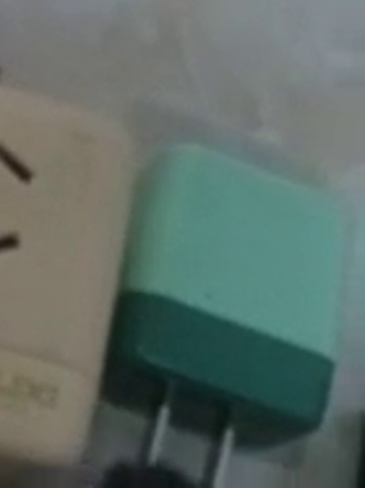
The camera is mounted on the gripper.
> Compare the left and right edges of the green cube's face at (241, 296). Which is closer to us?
the left edge
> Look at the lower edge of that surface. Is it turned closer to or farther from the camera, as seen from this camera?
closer to the camera
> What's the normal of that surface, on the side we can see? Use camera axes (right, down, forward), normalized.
[0.38, -0.31, -0.87]
